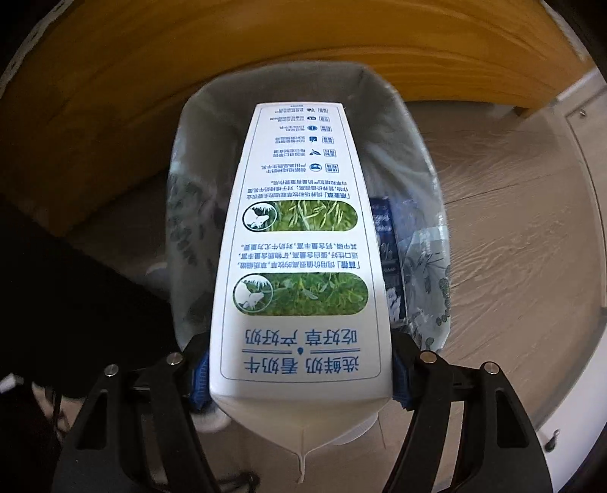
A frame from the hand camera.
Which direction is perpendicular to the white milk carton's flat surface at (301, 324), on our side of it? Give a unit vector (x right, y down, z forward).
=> x=-0.01, y=-0.51, z=-0.86
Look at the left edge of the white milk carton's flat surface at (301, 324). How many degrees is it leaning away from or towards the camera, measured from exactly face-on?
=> 1° away from the camera
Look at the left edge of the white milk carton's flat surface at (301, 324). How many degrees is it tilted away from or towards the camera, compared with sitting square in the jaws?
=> 1° away from the camera
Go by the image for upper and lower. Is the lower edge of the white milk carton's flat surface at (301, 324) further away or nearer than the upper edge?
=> nearer
